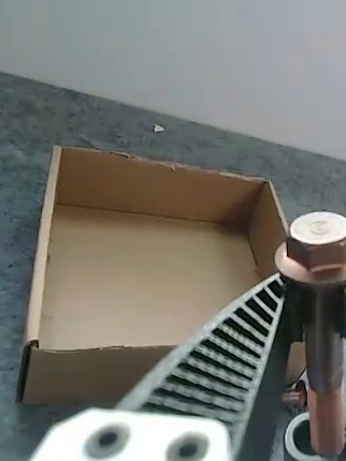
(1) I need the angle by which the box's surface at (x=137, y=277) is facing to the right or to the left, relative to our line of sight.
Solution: To the right by 15 degrees.
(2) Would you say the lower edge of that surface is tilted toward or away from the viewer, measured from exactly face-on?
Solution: Toward the viewer.
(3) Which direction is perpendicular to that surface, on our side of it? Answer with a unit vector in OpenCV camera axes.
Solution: (0.25, -0.71, -0.66)
